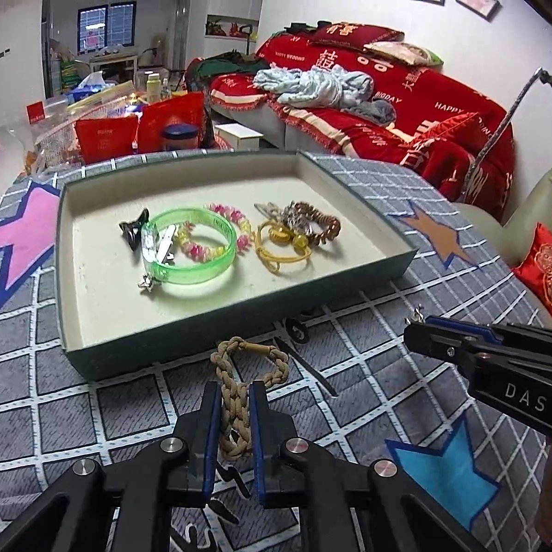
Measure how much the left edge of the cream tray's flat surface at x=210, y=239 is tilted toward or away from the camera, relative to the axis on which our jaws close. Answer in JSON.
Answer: {"direction": "toward", "degrees": 5}
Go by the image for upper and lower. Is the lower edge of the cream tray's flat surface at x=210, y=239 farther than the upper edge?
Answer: No
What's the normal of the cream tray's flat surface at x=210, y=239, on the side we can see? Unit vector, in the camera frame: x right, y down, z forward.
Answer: (0.20, -0.69, -0.69)
